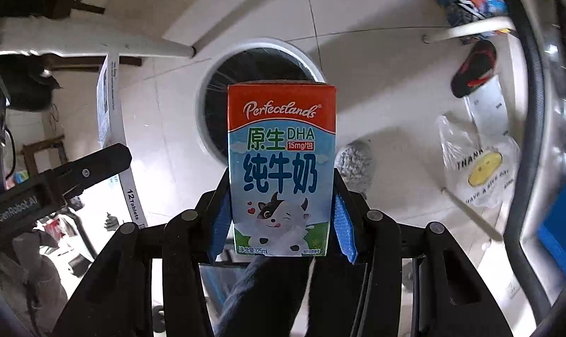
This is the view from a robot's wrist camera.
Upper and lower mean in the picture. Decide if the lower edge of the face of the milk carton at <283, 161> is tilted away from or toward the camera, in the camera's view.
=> Away.
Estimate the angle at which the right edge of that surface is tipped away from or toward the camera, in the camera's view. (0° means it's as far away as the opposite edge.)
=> 0°.
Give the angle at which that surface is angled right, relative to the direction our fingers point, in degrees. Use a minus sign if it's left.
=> 0
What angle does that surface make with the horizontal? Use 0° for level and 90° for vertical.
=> 16°.
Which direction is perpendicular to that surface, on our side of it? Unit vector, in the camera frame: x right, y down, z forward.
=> (0.00, 0.20, -0.98)
